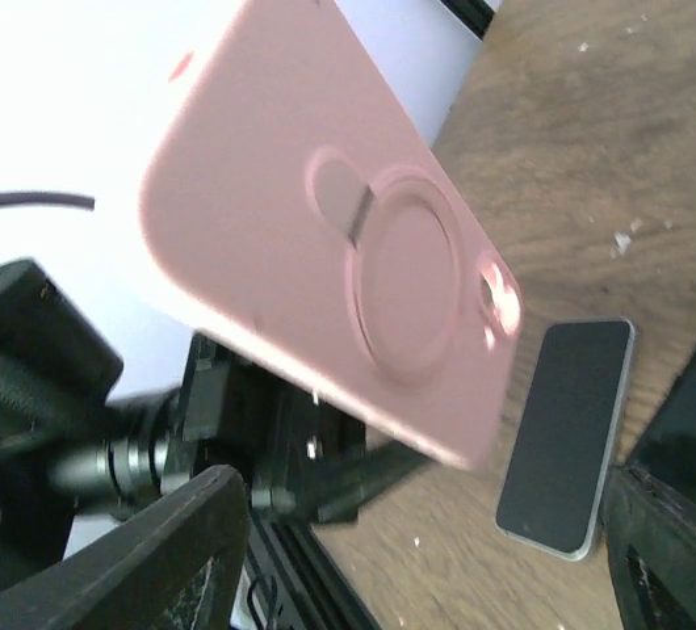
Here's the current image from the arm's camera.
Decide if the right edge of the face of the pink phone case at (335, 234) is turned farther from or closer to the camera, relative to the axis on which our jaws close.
Farther from the camera.

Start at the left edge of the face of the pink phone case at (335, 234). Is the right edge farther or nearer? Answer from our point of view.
Farther.

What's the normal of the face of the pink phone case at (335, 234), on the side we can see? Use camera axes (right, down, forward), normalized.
[0.76, -0.04, -0.65]

